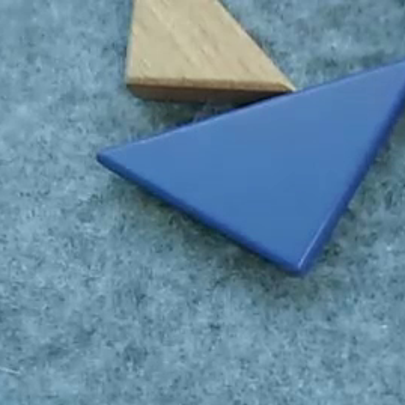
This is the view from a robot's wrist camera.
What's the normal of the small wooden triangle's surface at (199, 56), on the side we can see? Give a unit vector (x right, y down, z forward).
(-0.21, -0.29, -0.93)
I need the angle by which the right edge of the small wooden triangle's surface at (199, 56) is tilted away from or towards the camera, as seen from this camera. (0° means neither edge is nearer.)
13° towards
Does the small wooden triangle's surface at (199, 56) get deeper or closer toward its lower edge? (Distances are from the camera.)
Closer
